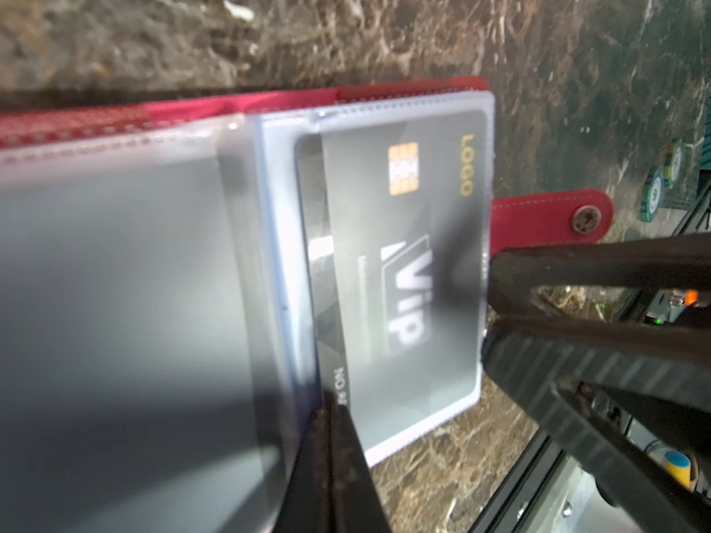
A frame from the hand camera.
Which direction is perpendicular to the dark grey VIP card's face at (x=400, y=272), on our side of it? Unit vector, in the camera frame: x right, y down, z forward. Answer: x=0.52, y=0.30, z=-0.80
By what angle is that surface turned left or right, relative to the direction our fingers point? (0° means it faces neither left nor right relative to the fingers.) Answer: right by 27°
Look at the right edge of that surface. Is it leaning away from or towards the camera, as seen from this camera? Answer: away from the camera
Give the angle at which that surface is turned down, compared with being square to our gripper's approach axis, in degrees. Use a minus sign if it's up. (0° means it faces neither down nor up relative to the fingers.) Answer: -13
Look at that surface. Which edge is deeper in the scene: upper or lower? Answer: the lower edge
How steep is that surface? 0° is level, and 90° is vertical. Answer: 10°
